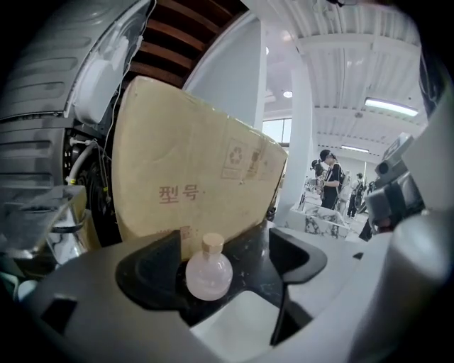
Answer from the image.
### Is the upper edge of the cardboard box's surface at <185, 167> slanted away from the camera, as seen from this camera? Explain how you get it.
Normal (right, down, forward): (0.65, 0.32, -0.69)
Result: no

